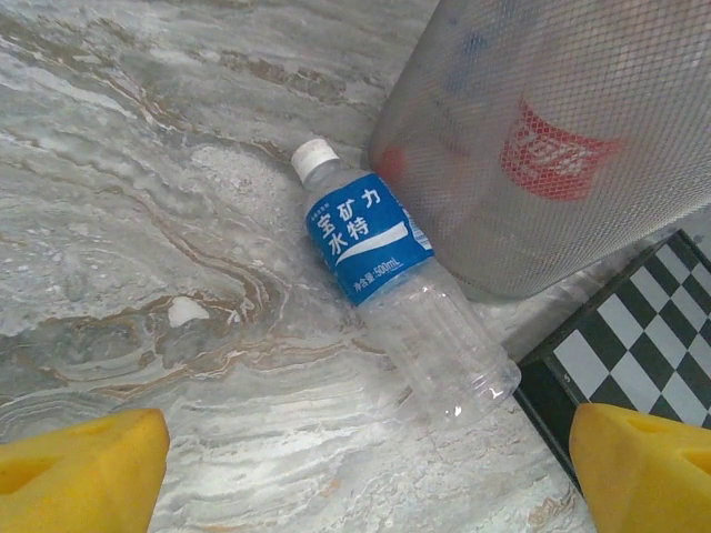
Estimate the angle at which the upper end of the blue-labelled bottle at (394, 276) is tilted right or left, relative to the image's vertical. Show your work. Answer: Ends: upper (305, 143); lower (485, 414)
Result: left by 34 deg
